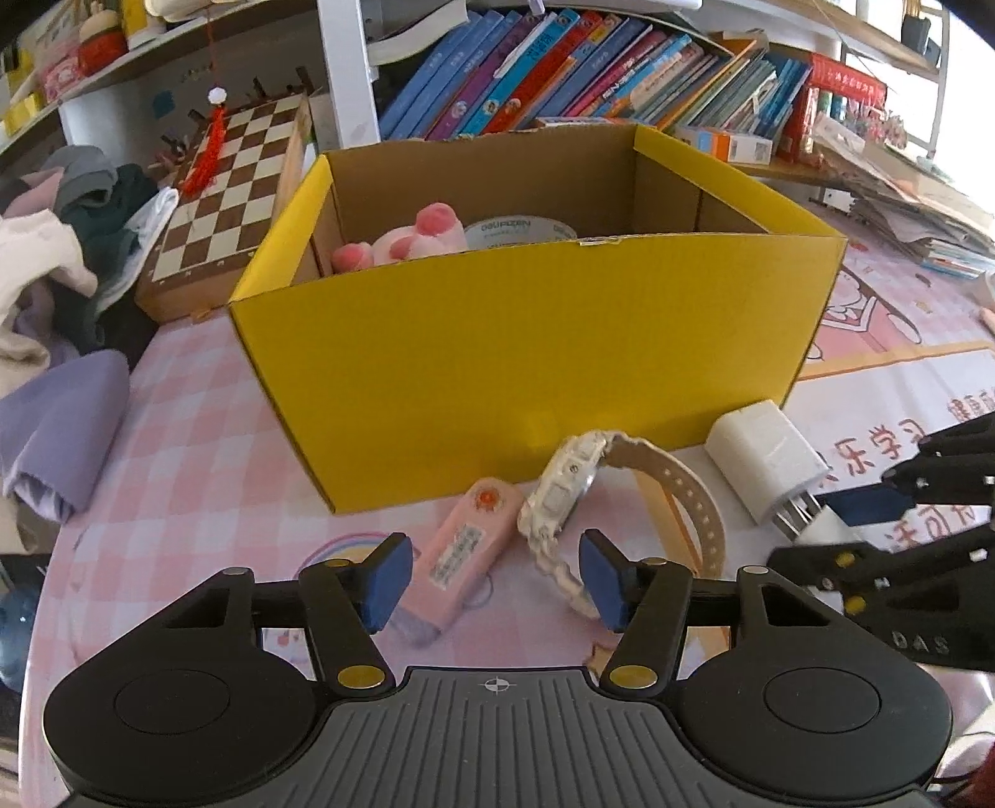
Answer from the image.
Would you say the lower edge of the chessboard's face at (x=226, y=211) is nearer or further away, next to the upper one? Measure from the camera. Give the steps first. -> Normal (right, down, forward): [0.01, -0.34, -0.94]
Result: nearer
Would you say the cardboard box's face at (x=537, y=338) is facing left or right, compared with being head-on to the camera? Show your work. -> Normal (right, down, forward): [0.18, 0.68, -0.71]
Result: right
